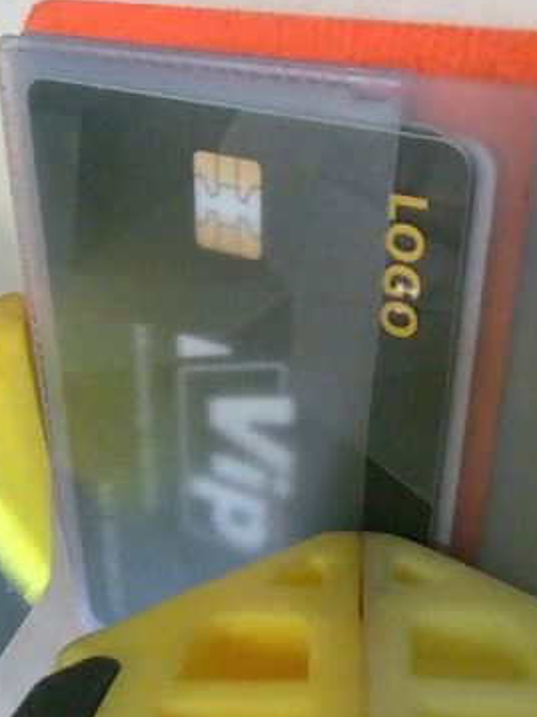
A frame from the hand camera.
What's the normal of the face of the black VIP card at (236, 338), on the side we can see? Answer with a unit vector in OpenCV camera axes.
[-0.49, 0.41, -0.77]
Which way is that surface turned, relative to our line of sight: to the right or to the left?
Left
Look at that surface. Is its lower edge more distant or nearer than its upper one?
More distant
